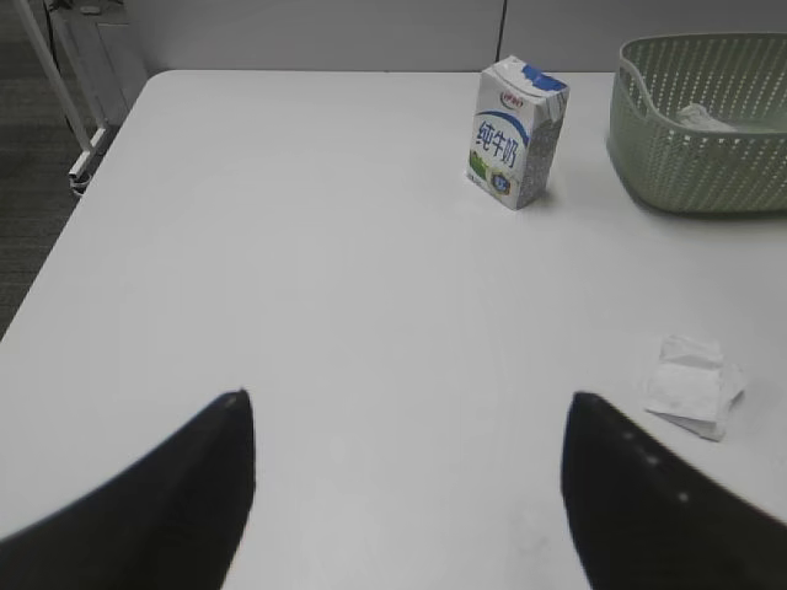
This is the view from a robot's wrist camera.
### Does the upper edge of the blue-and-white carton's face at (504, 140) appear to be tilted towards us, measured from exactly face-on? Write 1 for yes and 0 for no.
1

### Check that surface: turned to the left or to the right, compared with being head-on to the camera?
to the left

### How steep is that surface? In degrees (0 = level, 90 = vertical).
85 degrees

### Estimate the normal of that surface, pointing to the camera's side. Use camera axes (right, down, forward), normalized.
(-0.82, 0.38, -0.43)

